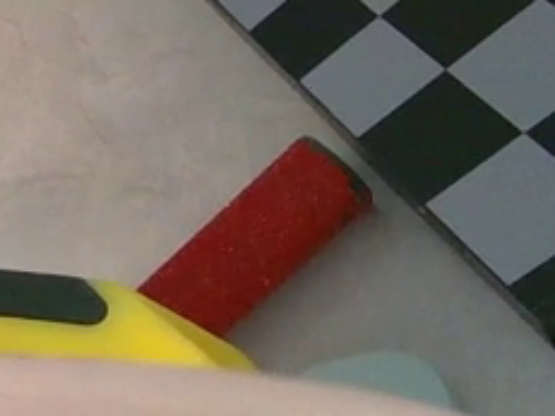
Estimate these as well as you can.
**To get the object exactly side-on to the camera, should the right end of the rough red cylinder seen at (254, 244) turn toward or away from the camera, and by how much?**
0 degrees

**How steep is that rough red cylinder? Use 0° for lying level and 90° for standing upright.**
0 degrees

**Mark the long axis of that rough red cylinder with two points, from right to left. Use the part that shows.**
(343, 163) and (169, 321)

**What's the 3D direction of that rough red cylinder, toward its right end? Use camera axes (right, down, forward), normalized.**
(0.71, -0.70, 0.04)

